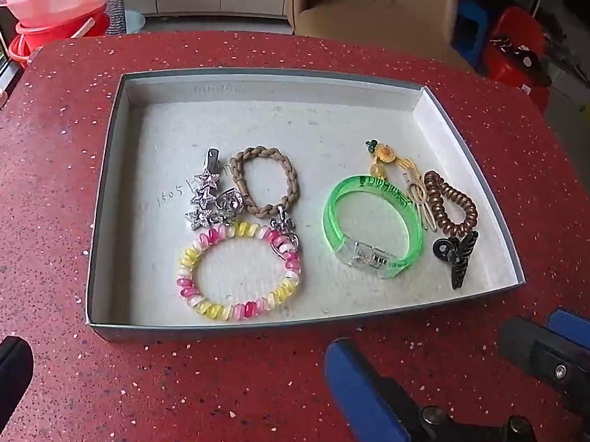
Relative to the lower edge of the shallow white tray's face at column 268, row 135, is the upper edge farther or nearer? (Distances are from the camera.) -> farther
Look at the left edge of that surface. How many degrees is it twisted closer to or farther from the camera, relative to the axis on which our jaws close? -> farther by 4°
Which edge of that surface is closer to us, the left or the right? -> left
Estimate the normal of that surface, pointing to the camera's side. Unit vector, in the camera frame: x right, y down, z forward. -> (0.22, -0.54, -0.81)
